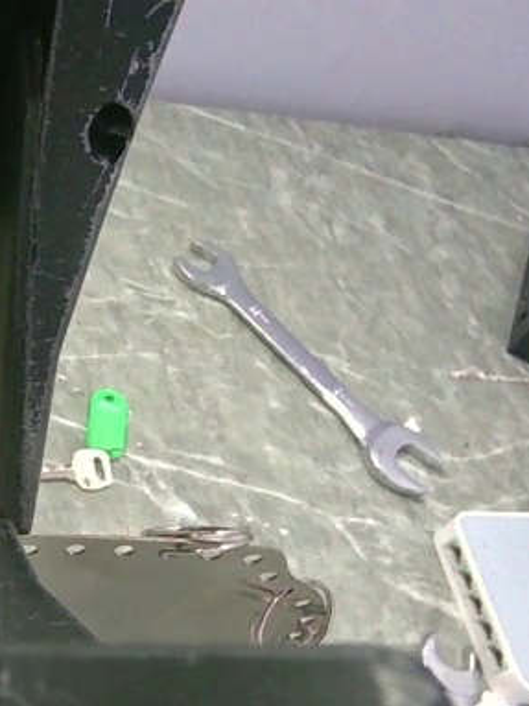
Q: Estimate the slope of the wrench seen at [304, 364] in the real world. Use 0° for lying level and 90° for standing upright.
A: 0 degrees.
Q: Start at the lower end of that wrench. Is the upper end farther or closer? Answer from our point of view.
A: Farther.
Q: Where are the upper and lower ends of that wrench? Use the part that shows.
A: [188, 246] and [428, 490]
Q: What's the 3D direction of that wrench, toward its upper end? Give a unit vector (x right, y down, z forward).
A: (-0.66, -0.70, 0.27)
